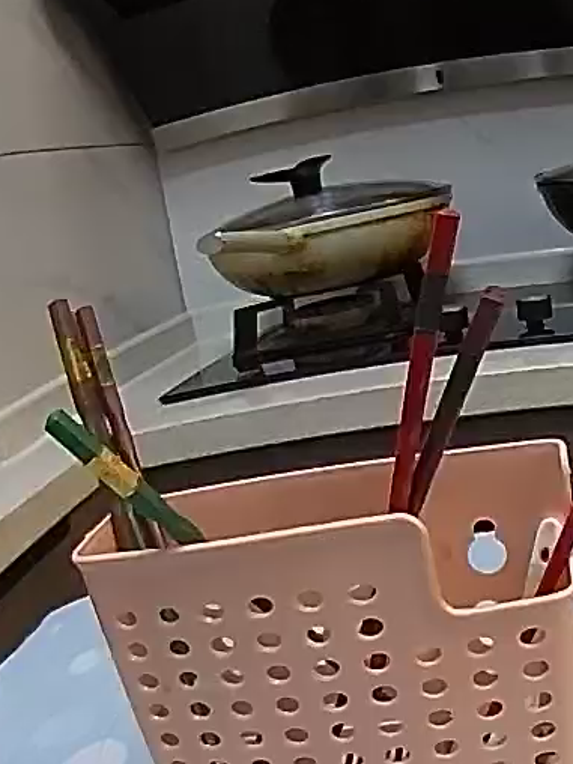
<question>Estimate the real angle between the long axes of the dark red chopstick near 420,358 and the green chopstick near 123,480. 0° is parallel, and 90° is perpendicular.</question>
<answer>45 degrees.</answer>
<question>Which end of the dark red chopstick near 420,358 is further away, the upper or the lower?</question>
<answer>The lower end.</answer>
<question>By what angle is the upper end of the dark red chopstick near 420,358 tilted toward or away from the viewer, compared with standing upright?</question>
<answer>Toward the viewer by 4 degrees.</answer>
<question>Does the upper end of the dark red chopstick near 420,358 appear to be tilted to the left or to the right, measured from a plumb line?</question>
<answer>To the right.</answer>
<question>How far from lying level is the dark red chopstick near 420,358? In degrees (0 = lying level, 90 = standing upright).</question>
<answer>73 degrees.</answer>
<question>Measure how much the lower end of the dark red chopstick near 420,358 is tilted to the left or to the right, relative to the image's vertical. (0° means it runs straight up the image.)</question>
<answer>To the left by 9 degrees.</answer>
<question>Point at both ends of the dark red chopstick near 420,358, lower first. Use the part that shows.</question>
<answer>398,511 and 447,208</answer>
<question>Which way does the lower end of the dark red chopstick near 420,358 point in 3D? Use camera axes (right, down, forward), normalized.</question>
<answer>(-0.07, 0.95, 0.30)</answer>
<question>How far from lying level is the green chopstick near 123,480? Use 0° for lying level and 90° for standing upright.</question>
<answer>58 degrees.</answer>
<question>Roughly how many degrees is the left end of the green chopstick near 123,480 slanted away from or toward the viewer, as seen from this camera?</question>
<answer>Toward the viewer by 17 degrees.</answer>
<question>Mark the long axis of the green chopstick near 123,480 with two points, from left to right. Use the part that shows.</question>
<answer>47,415 and 199,545</answer>
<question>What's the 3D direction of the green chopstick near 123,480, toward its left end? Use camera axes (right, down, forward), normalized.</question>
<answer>(-0.65, -0.68, -0.34)</answer>
